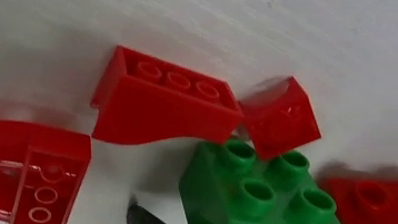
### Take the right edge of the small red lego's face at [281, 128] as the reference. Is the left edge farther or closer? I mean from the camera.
closer

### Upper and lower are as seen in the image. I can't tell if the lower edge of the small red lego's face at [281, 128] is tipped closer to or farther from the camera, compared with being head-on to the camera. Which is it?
farther

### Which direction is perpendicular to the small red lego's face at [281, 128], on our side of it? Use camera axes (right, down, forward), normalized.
(0.18, 0.33, -0.93)

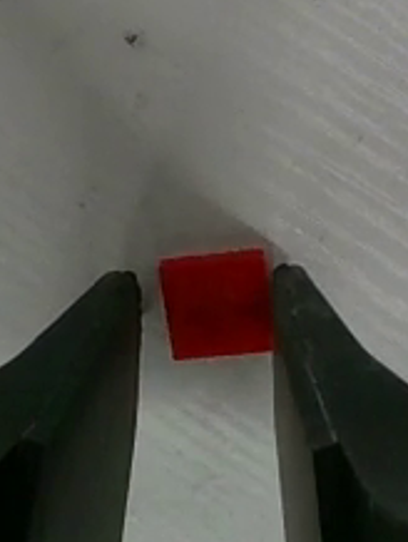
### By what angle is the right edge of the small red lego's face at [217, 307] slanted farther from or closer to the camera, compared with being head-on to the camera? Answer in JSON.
{"direction": "closer", "degrees": 4}

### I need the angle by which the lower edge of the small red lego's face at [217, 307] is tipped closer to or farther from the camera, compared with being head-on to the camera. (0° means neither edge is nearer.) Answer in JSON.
{"direction": "farther", "degrees": 24}

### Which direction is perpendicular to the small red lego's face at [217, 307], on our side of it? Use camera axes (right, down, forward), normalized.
(-0.08, 0.37, -0.92)

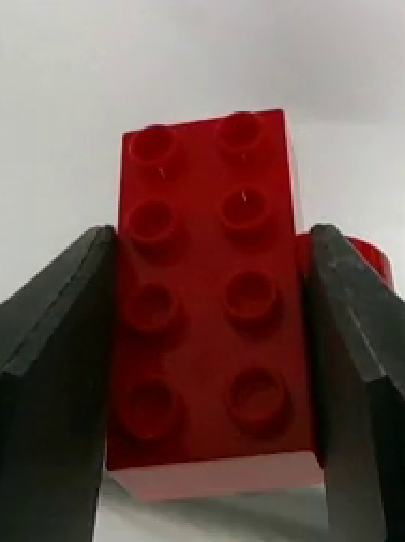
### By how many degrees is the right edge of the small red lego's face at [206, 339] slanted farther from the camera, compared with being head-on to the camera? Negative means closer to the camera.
-11

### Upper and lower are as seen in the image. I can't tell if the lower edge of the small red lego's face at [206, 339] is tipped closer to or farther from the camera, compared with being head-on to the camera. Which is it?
closer

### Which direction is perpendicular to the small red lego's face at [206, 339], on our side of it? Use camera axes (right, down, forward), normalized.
(-0.17, -0.58, -0.80)

